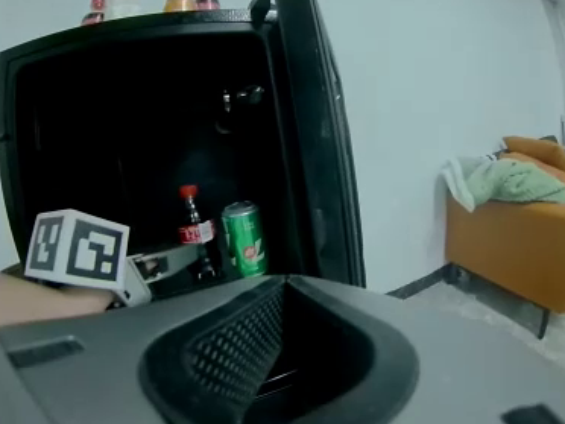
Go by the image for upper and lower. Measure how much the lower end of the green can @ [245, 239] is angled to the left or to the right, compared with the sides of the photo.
11 degrees to the right.
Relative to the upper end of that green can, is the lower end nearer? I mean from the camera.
No.
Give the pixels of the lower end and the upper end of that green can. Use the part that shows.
[253, 276] and [238, 202]
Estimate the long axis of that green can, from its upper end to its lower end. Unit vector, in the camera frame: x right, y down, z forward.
[0.16, 0.97, 0.20]
